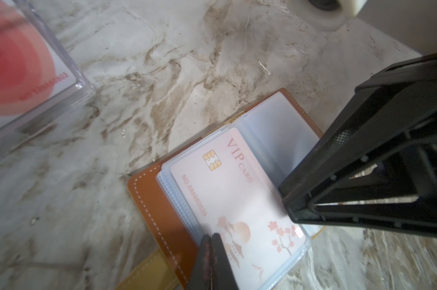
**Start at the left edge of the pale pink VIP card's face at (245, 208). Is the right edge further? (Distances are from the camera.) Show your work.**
Normal (right, down, forward): x=0.20, y=-0.30, z=-0.93
Result: Yes.

